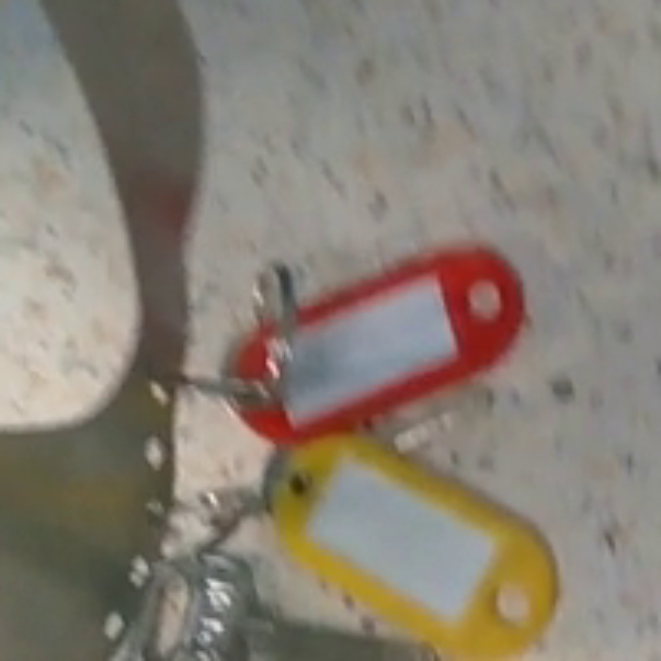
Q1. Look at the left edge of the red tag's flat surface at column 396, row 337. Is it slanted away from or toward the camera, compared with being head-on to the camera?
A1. away

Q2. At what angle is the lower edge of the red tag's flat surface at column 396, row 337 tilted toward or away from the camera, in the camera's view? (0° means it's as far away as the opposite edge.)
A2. toward by 19 degrees

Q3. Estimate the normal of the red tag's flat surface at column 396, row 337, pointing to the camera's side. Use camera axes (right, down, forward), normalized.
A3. [-0.41, -0.31, -0.86]

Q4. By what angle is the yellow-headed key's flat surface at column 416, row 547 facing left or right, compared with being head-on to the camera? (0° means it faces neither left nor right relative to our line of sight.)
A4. left by 21 degrees

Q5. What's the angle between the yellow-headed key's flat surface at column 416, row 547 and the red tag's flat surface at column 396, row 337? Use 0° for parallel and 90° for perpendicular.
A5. 2 degrees

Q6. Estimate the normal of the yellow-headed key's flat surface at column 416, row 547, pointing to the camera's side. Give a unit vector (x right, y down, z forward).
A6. [-0.42, -0.27, -0.87]

